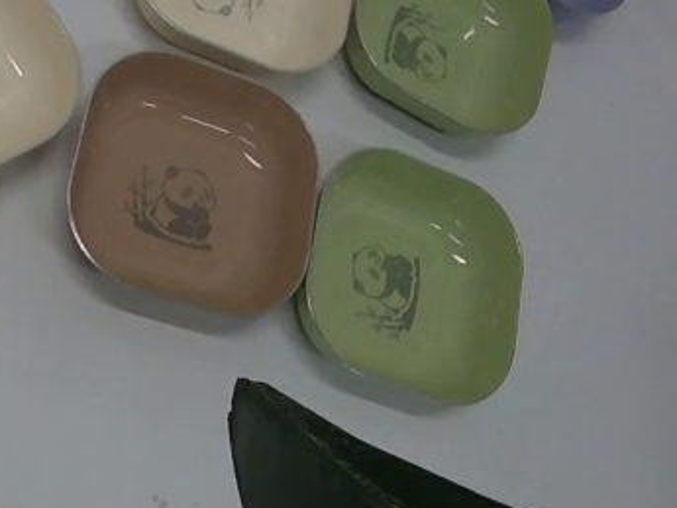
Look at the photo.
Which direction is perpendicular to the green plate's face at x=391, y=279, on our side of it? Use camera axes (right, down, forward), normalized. [0.56, -0.25, -0.79]
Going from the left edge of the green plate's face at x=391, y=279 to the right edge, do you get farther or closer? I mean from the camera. Farther
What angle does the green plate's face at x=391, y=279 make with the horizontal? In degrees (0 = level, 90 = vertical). 0°
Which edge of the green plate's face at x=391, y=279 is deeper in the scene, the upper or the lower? Upper
